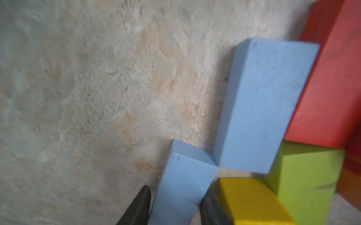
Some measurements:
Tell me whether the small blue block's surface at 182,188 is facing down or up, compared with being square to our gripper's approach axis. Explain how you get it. Normal (right, down, forward): (-0.03, 0.26, -0.96)
Fingers: (-0.04, -0.41, 0.91)
Result: up
